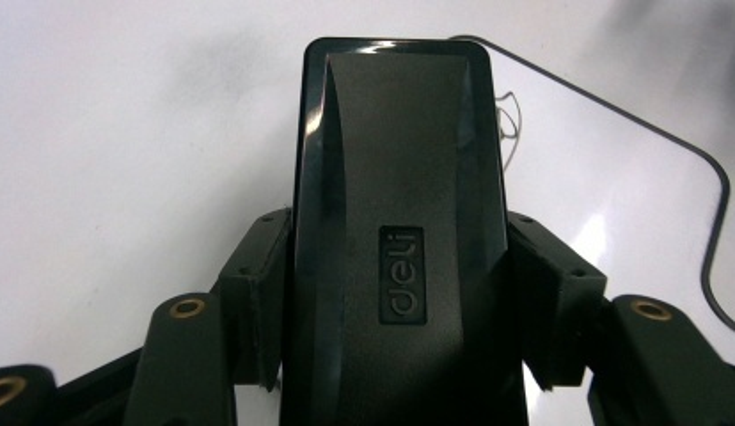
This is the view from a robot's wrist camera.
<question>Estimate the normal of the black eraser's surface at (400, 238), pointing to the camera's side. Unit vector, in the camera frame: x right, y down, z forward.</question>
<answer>[0.04, -0.28, -0.96]</answer>
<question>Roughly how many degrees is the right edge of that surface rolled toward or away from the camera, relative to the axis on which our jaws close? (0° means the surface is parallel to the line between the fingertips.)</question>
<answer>away by 1°</answer>
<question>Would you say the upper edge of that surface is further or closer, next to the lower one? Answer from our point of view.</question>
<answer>further</answer>
